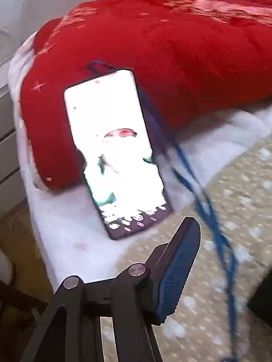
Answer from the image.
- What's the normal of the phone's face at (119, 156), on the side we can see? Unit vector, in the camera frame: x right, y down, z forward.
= x=0.01, y=0.18, z=-0.98
